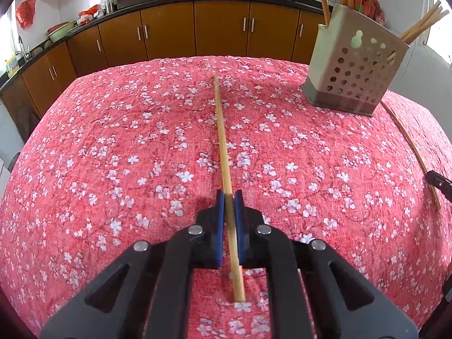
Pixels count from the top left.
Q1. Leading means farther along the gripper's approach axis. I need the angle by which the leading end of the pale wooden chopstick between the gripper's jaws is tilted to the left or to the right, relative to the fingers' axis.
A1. 7 degrees left

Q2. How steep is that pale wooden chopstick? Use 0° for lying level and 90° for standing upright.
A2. 0 degrees

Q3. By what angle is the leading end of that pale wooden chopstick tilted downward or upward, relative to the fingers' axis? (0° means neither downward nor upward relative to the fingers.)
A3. 36 degrees up

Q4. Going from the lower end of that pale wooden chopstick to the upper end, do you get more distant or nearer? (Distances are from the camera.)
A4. more distant

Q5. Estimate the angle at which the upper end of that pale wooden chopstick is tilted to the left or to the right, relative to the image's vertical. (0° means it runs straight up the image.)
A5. 6 degrees left

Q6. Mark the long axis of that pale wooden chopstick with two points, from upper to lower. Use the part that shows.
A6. (215, 75) and (240, 302)

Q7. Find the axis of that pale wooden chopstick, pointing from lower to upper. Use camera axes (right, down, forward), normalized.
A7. x=-0.09, y=-0.83, z=0.55

